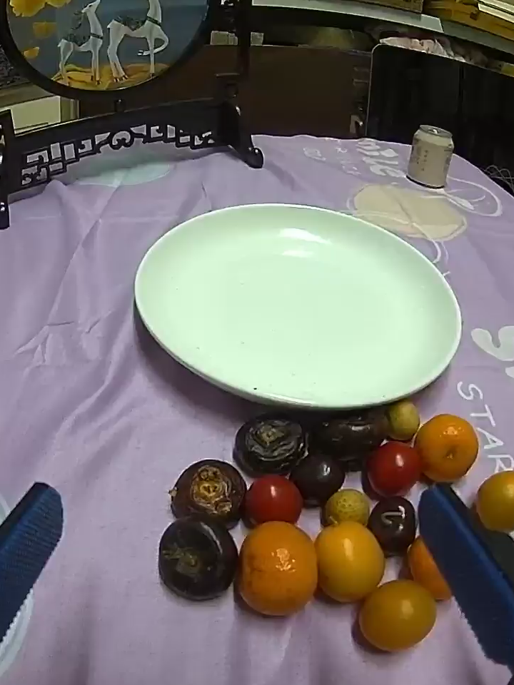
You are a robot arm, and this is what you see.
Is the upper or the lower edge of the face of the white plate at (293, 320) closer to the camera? Lower
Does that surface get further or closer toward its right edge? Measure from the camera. Further
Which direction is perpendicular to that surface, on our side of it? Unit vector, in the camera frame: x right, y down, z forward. (0.08, -0.72, -0.69)
